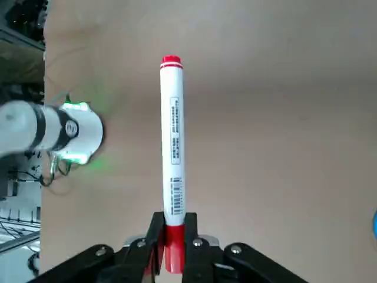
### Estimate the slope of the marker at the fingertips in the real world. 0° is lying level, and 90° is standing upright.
0 deg.

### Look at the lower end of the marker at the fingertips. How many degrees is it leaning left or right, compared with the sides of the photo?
1 deg right.

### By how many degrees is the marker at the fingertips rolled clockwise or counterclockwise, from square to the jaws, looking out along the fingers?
1 deg counterclockwise.

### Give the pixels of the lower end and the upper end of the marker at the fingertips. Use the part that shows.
(176, 273) and (171, 55)

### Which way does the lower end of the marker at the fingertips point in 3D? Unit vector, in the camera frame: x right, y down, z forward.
x=0.03, y=1.00, z=-0.06

